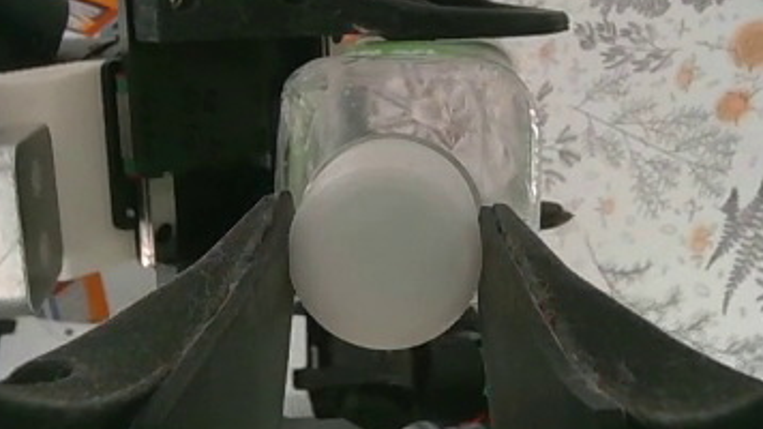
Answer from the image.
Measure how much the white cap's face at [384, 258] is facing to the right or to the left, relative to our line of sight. to the left by 1 degree
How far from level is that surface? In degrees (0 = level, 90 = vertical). 64 degrees
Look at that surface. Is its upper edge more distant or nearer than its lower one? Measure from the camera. nearer
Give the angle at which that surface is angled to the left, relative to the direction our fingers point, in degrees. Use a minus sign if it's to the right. 0
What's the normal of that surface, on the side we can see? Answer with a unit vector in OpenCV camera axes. x=-0.02, y=0.29, z=-0.96
